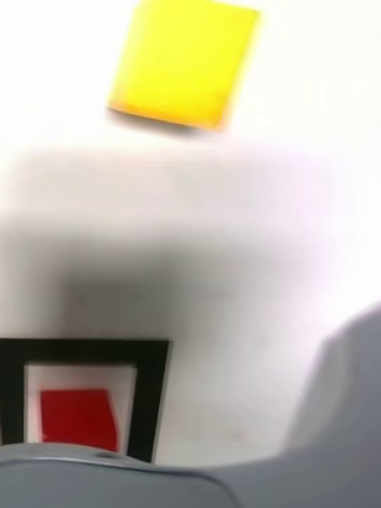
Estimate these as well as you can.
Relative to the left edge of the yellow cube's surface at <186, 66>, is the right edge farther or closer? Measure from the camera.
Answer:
Farther.
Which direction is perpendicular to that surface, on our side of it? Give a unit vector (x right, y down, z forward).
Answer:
(0.30, 0.32, -0.90)
